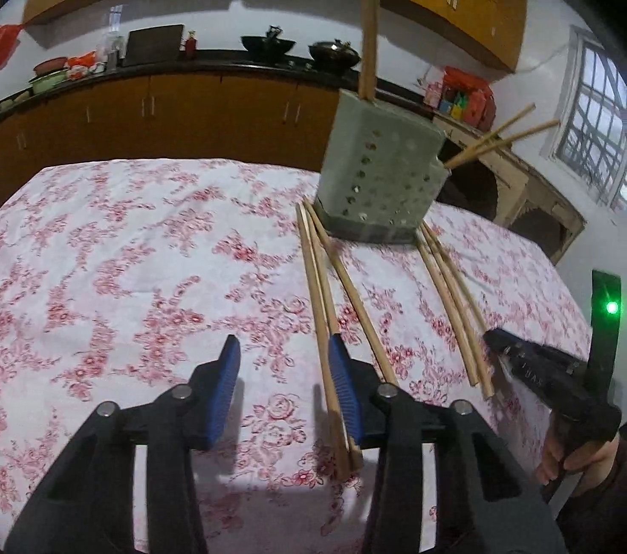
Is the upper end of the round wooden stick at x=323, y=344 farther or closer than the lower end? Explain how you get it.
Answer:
Ends: upper x=298, y=204; lower x=342, y=481
Axis, lower to upper (right, down, forward): x=-0.14, y=-0.74, z=0.66
Result: Farther.
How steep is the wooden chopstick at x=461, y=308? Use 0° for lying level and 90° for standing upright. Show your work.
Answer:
Ends: upper x=420, y=223; lower x=488, y=398
Axis, lower to upper (right, down, forward): x=0.01, y=-0.70, z=0.71
Up: x=0.26, y=-0.67, z=-0.69
Result: 1°.
